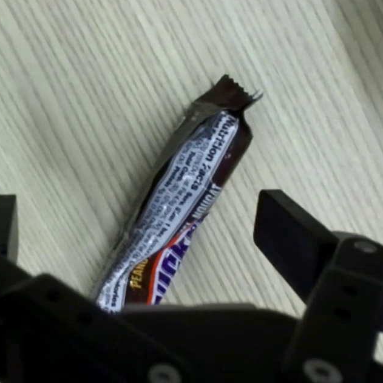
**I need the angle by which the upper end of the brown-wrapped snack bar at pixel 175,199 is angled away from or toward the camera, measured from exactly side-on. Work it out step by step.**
Ends: upper 237,79; lower 116,316
Axis, lower to upper (right, down, forward): (0.44, -0.89, -0.11)
Result: Toward the camera by 9°.

